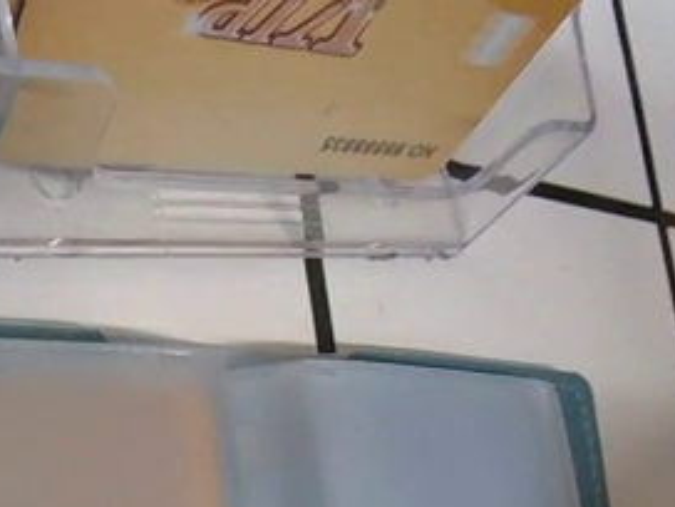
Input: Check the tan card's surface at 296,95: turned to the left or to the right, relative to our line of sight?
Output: Right
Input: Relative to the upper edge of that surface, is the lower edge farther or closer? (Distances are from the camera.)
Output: Farther
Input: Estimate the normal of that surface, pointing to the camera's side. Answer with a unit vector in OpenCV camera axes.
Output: (0.39, 0.80, -0.46)
